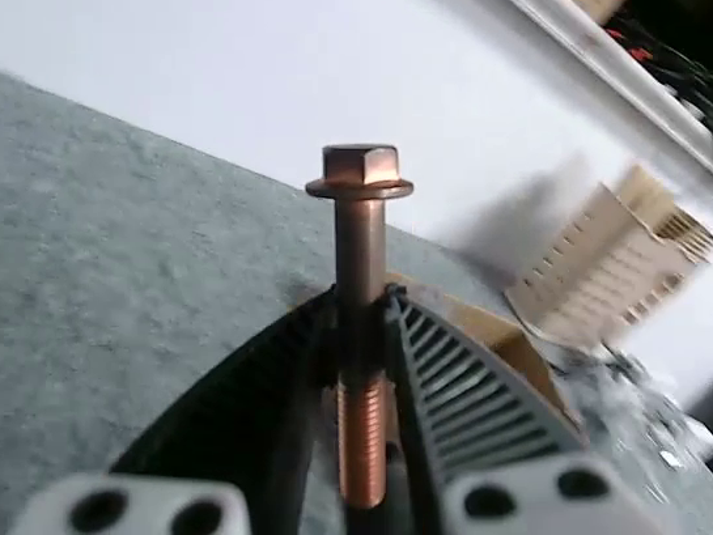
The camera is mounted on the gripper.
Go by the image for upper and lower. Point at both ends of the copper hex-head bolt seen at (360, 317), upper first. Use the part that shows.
(359, 145) and (361, 508)
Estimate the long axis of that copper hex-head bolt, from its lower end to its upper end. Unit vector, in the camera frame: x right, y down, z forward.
[-0.01, -0.96, -0.27]
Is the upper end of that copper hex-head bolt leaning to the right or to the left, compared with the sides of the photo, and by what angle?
0°
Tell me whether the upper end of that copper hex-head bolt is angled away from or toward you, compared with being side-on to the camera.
toward
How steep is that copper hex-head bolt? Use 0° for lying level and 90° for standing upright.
53°
